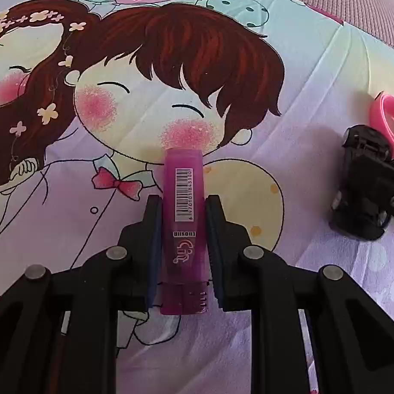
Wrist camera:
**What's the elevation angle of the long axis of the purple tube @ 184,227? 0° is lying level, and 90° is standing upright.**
5°.

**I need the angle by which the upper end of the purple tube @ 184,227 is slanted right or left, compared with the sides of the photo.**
1° left.

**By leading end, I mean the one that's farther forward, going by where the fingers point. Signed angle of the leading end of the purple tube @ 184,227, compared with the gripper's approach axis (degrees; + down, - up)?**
-50

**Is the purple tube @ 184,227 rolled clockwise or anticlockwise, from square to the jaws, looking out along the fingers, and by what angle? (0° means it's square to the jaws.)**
1° anticlockwise.

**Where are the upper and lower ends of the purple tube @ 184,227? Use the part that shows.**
182,138 and 186,315

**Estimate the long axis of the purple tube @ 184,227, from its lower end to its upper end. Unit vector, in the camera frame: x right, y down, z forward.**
x=-0.04, y=-0.98, z=0.21

